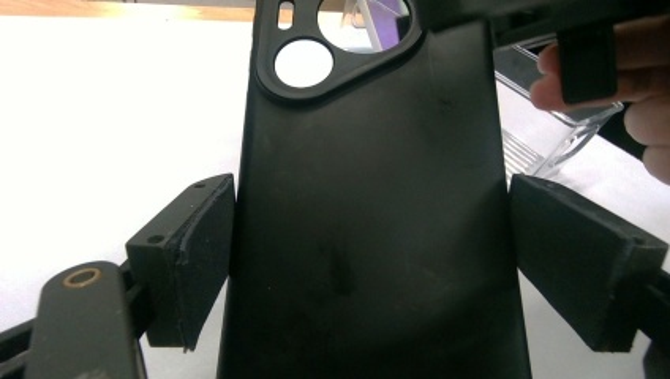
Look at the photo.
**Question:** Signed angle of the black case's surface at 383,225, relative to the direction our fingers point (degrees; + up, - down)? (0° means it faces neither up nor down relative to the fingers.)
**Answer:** 31

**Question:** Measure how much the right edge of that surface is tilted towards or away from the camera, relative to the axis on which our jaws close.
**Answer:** 2° towards the camera

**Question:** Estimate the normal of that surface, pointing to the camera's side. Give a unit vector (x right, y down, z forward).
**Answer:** [-0.04, -0.24, -0.97]

